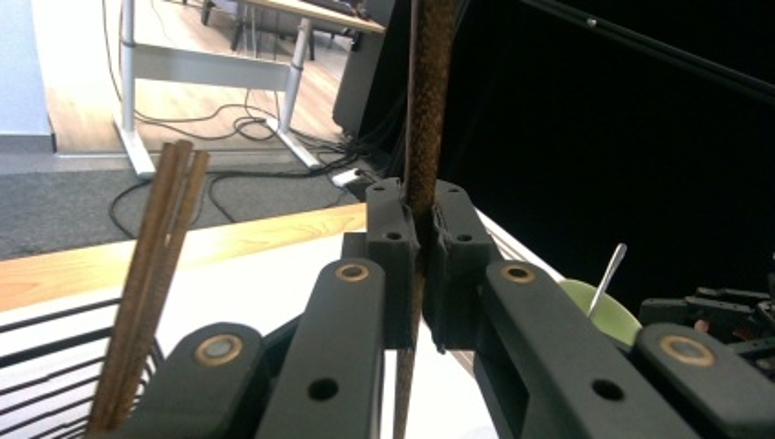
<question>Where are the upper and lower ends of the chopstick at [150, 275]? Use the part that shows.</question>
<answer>[189, 142] and [103, 432]</answer>
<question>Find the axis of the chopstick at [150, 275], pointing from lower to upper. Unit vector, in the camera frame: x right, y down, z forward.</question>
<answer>x=0.16, y=-0.96, z=0.23</answer>
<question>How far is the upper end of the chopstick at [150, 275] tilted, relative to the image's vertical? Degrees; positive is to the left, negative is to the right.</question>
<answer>-17</answer>
